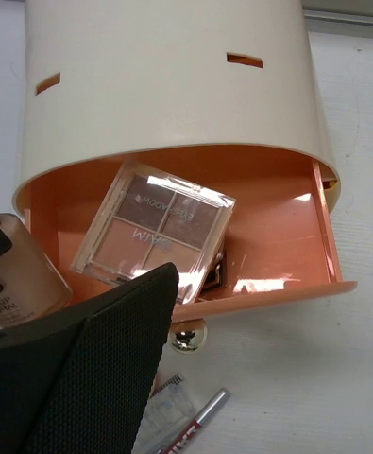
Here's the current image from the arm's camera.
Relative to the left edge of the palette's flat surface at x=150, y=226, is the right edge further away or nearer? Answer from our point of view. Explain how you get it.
Normal (right, down, forward): (-0.29, -0.21, -0.93)
Result: nearer
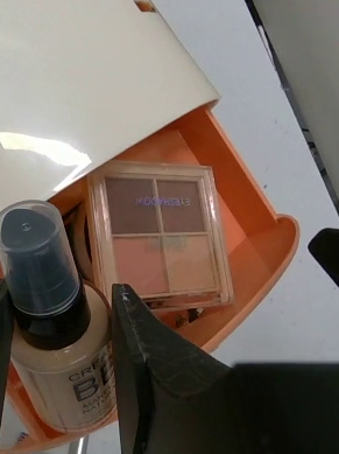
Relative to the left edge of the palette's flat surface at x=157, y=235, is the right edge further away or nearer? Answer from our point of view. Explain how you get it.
Normal (right, down, forward): (0.56, -0.23, -0.80)
Result: further away
